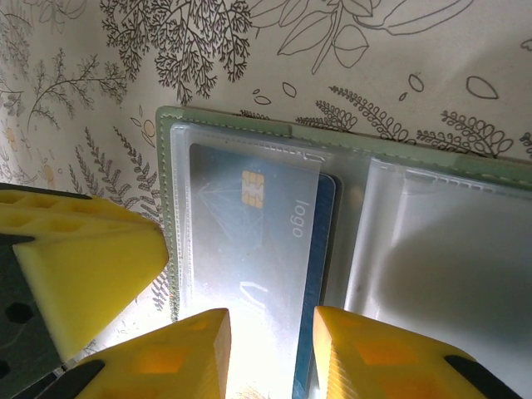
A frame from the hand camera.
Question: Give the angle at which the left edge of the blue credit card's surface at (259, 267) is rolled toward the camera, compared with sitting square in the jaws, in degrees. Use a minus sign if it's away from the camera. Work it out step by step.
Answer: Normal (right, down, forward): [-0.60, 0.27, -0.75]
Line between the fingertips: [1.00, -0.02, -0.01]
Result: -37

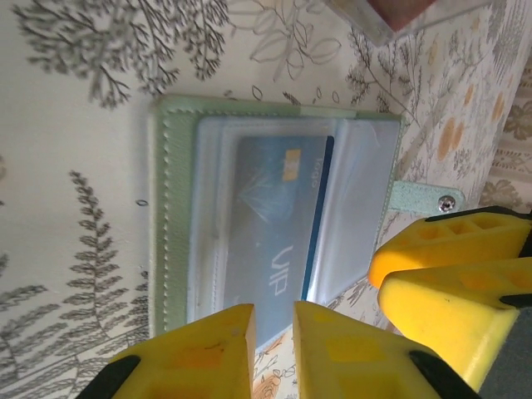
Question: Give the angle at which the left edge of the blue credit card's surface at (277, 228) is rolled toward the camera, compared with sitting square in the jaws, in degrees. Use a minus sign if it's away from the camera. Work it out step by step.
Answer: Normal (right, down, forward): [0.73, 0.28, -0.62]
Line between the fingertips: [1.00, -0.02, -0.02]
Result: 48

